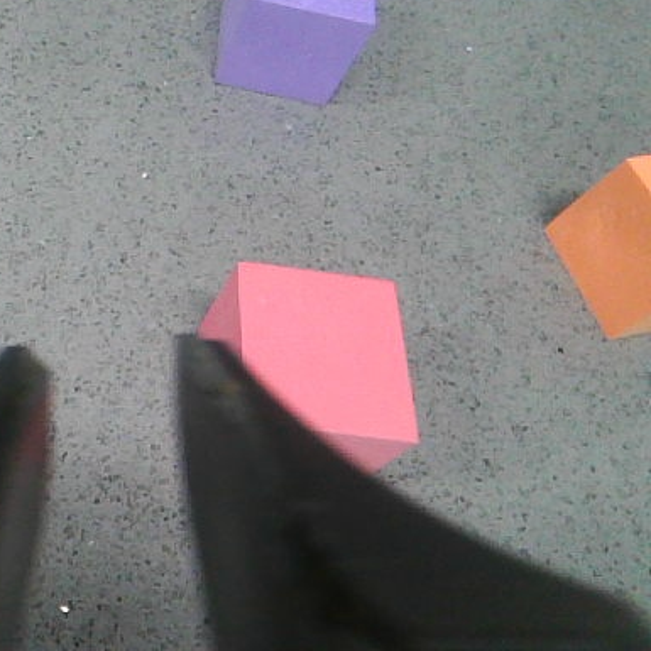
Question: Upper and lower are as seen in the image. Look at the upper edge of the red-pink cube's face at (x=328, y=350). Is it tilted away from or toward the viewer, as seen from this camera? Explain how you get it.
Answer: Normal (right, down, forward): (0.37, -0.41, -0.83)
Result: away from the viewer

